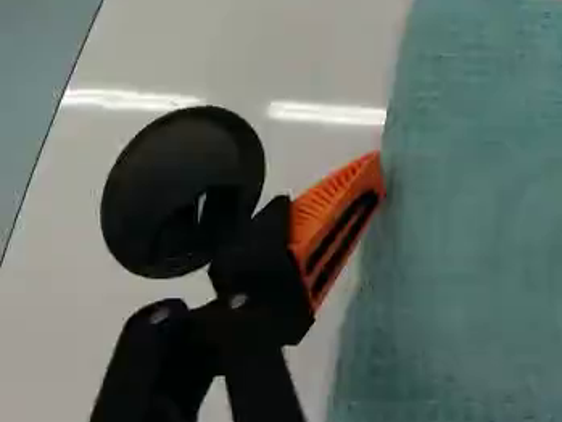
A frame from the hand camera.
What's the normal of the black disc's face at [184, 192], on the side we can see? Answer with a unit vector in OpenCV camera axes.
x=-0.52, y=-0.06, z=-0.85
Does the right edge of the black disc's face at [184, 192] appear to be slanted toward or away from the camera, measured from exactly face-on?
Toward the camera
